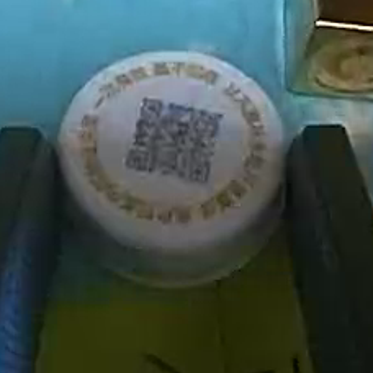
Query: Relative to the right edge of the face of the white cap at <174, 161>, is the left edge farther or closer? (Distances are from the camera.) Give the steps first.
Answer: Normal (right, down, forward): [0.15, -0.35, -0.93]
Result: Closer
